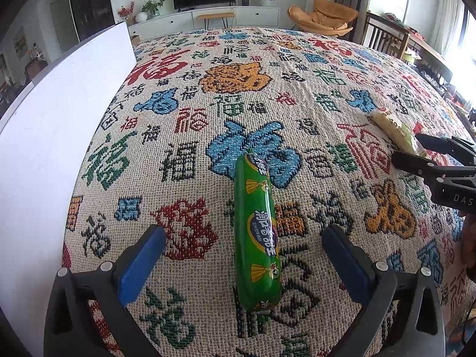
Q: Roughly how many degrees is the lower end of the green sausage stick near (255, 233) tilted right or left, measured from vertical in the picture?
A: 3 degrees right
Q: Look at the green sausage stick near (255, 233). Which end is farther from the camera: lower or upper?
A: upper
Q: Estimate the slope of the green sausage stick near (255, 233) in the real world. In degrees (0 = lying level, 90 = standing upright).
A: 2 degrees
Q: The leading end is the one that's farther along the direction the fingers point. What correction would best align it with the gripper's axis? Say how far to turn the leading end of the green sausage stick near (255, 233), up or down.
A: turn it 43 degrees down
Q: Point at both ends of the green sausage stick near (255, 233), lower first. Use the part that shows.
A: (259, 314) and (250, 152)
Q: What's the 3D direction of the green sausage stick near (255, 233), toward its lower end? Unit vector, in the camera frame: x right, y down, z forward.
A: (0.02, 0.86, -0.50)
